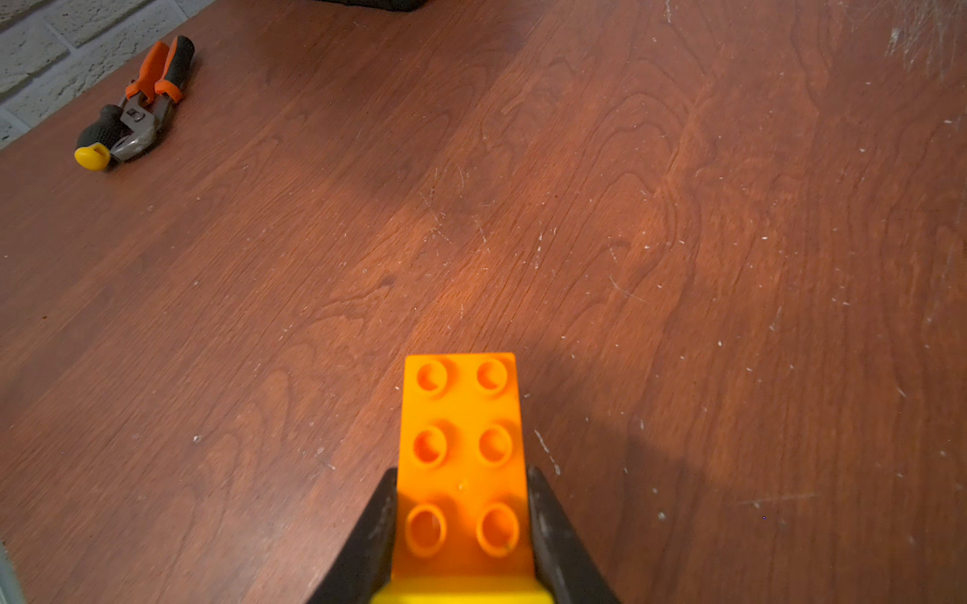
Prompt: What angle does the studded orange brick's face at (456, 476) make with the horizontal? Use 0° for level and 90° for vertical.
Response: 8°

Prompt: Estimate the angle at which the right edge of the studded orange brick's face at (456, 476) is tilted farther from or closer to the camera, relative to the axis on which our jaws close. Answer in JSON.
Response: {"direction": "closer", "degrees": 1}

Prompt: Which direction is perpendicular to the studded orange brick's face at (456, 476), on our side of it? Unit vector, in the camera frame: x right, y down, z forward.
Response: x=0.02, y=-0.51, z=-0.86

